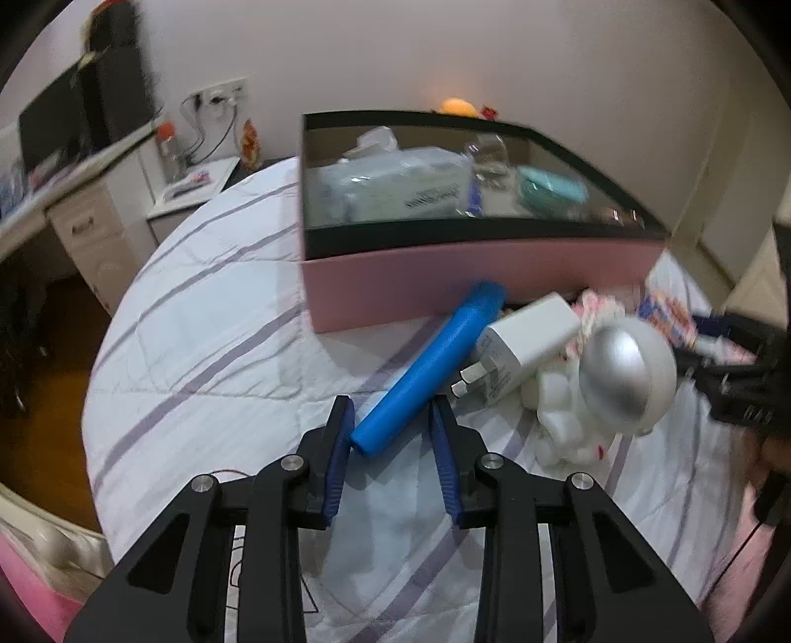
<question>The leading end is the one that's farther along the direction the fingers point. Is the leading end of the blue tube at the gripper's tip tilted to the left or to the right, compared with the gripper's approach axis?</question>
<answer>to the right</answer>
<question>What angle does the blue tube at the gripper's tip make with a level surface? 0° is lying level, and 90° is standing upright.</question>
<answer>6°</answer>
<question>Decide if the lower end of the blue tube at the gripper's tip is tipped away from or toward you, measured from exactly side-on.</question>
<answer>toward me</answer>
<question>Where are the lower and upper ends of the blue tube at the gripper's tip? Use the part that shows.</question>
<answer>x=358, y=451 and x=499, y=284</answer>
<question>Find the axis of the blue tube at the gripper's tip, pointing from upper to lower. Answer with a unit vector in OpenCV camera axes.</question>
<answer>(-0.63, 0.62, -0.47)</answer>
